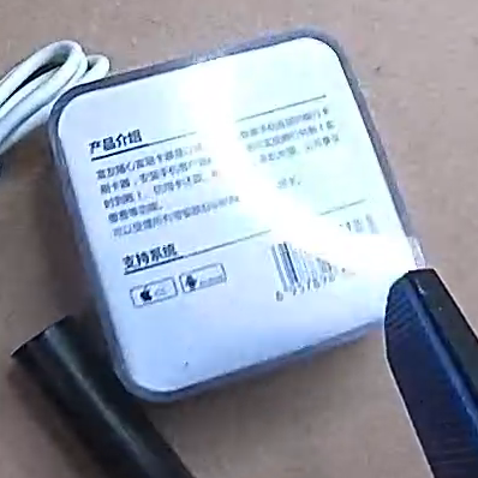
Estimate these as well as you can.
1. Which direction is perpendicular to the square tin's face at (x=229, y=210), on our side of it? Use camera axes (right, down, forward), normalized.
x=0.16, y=-0.14, z=-0.98
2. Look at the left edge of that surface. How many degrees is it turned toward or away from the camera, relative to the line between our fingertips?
4 degrees toward
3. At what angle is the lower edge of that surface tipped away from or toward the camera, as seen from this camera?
11 degrees toward
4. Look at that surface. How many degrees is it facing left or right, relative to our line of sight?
8 degrees right
